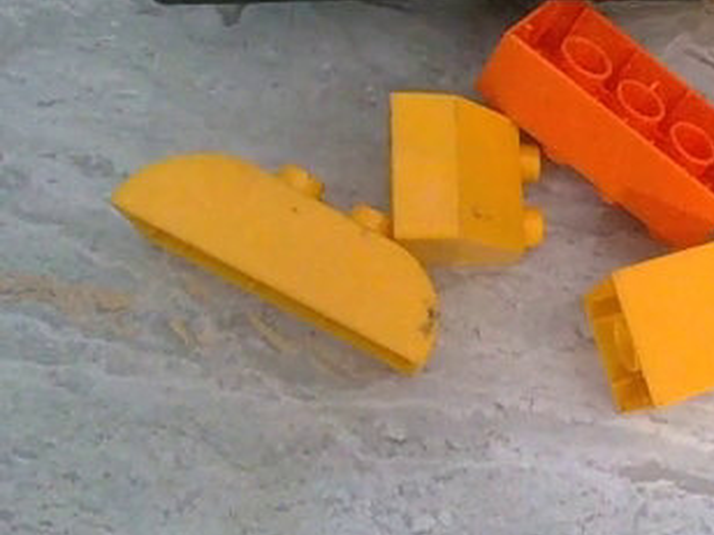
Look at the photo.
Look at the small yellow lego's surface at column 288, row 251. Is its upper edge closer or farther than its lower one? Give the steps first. Normal (right, down, forward): x=-0.03, y=-0.19, z=-0.98
Result: farther
